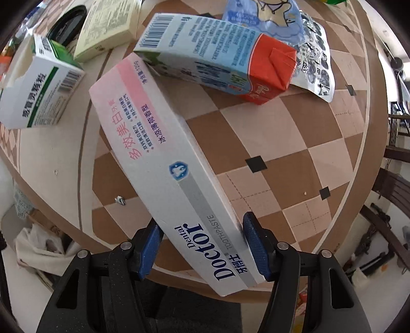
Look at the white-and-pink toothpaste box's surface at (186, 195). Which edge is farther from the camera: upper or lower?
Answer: the lower edge
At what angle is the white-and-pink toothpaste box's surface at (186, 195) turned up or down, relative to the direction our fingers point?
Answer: 0 deg
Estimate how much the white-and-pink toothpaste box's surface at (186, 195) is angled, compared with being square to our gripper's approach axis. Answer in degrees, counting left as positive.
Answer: 2
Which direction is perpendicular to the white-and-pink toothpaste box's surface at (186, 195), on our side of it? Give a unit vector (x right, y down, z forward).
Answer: [-0.02, 0.21, -0.98]
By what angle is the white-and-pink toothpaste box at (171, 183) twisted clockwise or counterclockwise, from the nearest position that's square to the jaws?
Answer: counterclockwise by 29 deg
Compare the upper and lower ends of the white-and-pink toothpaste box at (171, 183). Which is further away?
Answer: the lower end
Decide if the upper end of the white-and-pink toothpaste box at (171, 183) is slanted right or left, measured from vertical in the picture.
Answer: left
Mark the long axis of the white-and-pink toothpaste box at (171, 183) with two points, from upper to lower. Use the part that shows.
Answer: (109, 64) and (249, 293)
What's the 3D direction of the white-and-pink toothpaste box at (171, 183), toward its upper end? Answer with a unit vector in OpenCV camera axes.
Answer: [-0.48, -0.86, -0.17]
